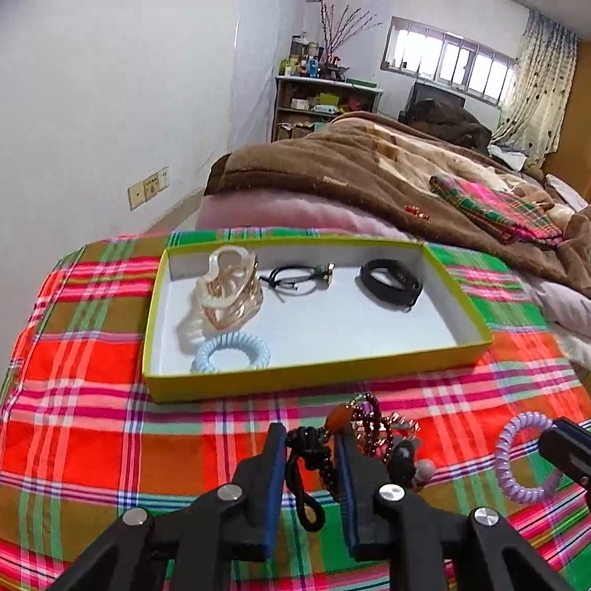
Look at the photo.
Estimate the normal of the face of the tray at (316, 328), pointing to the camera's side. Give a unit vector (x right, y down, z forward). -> x=0.09, y=-0.75, z=-0.66
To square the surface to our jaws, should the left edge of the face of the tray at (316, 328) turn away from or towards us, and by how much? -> turn it away from us by 6°
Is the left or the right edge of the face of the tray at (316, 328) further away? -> right
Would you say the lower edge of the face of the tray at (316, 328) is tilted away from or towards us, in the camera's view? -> towards
